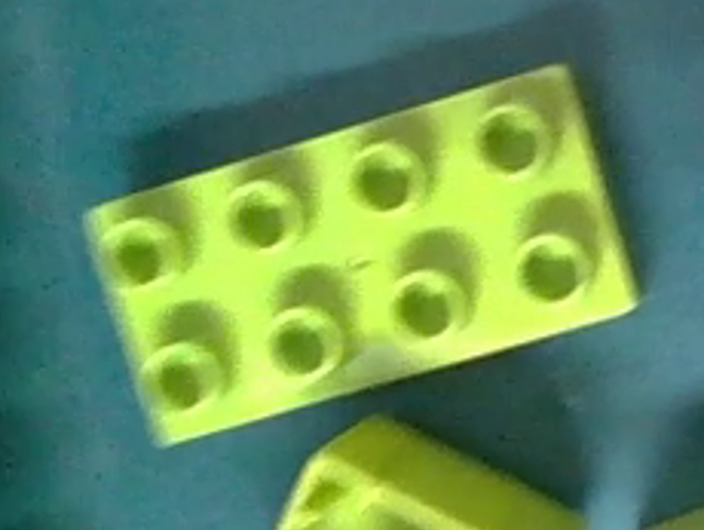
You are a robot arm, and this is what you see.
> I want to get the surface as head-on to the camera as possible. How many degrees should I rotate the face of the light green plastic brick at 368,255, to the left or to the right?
Turn it 22° right.
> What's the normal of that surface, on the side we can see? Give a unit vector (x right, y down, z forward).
[-0.39, 0.08, -0.92]
